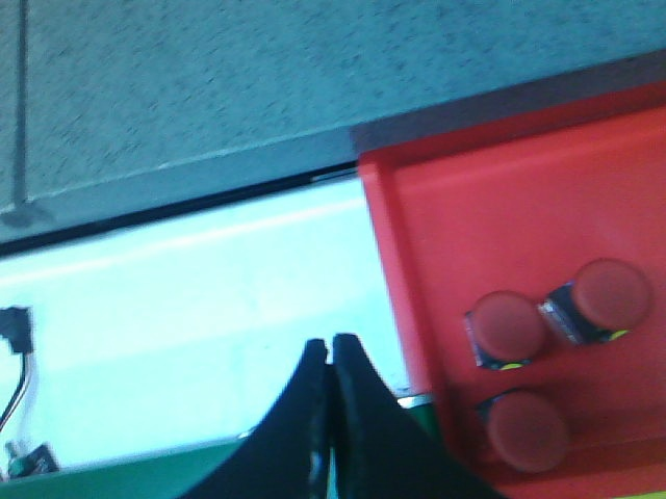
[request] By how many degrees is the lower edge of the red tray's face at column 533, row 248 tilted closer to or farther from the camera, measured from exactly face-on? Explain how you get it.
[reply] Normal (right, down, forward): [-0.19, -0.27, -0.94]
Result: Closer to the camera by 16 degrees
